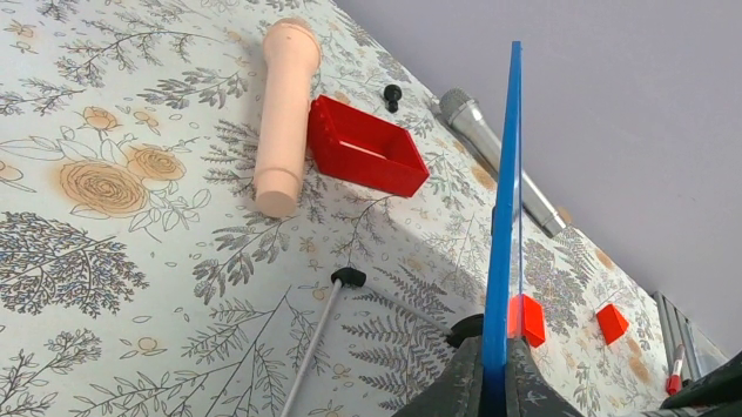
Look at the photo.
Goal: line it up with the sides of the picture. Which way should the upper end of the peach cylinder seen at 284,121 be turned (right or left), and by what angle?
Turn it 5° left.
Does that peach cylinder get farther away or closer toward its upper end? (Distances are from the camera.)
Farther away.
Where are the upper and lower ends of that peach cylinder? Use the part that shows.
293,17 and 276,217
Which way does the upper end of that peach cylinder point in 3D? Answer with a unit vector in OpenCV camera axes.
x=-0.04, y=-0.69, z=0.72
